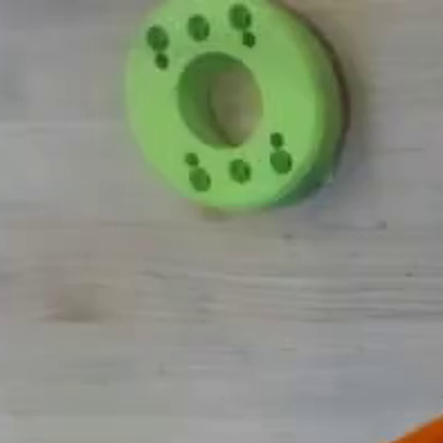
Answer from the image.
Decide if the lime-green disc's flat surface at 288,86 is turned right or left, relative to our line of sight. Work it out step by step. Normal (right, down, forward): [-0.57, 0.05, -0.82]
Result: Left.
